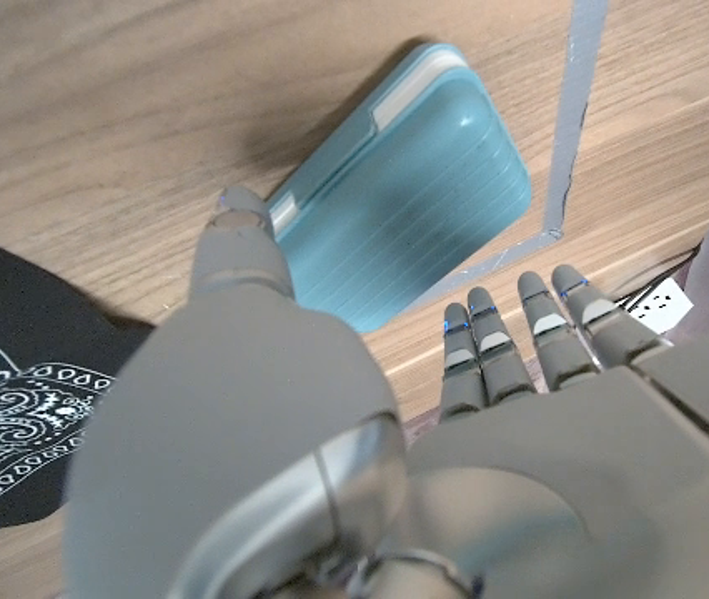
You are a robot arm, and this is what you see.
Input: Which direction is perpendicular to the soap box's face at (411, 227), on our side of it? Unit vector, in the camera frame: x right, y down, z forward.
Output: [0.21, 0.77, -0.61]
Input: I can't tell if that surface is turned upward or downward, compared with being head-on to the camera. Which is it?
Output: Downward.
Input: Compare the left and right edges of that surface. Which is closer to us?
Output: The left edge.
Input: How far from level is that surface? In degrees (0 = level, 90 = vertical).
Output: 4 deg.
